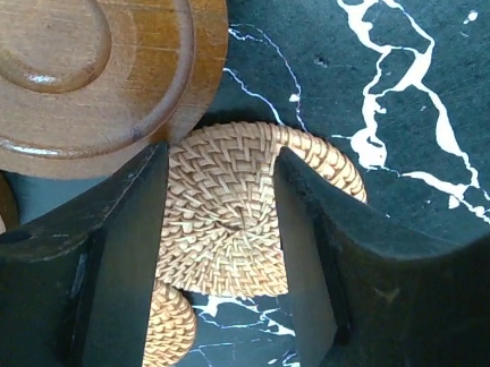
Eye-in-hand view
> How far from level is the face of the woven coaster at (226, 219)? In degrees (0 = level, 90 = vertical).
1 deg
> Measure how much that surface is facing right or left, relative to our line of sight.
1 deg right
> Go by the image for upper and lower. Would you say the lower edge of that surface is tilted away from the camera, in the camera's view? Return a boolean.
True
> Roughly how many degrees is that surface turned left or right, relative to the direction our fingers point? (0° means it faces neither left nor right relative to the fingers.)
1 deg right
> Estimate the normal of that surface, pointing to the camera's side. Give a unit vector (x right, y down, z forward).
(0.05, 0.67, -0.74)
